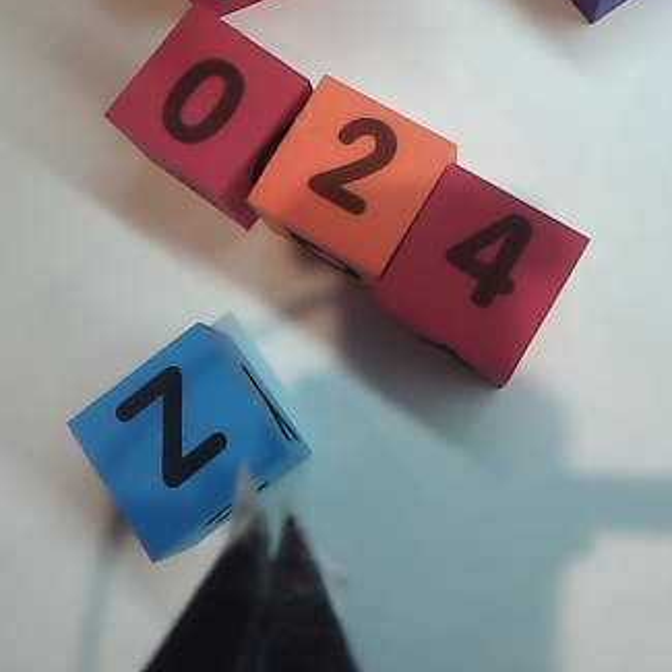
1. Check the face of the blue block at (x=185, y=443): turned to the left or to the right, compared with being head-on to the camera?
Left
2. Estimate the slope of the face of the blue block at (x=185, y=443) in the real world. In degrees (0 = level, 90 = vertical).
1 degree
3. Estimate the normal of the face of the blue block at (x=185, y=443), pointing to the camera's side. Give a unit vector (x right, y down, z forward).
[-0.09, -0.10, -0.99]
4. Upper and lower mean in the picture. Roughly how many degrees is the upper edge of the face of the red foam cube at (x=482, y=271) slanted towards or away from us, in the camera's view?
9 degrees away
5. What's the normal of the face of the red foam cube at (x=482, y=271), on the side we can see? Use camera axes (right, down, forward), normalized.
[-0.10, -0.10, -0.99]
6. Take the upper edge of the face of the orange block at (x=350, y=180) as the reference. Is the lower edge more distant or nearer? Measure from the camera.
Nearer
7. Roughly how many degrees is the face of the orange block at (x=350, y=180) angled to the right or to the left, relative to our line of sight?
5 degrees left
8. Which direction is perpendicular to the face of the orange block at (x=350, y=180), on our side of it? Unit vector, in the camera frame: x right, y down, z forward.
[-0.10, -0.11, -0.99]
